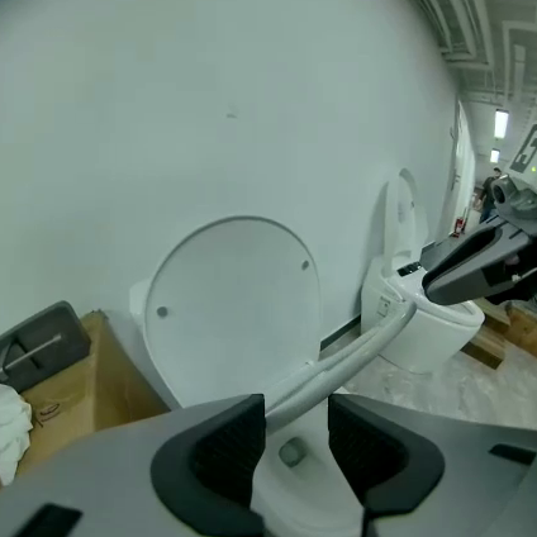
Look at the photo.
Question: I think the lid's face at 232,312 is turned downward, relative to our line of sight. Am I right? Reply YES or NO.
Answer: YES

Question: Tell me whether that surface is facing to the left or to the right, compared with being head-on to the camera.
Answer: to the right

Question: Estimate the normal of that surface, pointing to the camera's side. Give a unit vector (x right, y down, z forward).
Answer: (0.54, 0.18, -0.82)

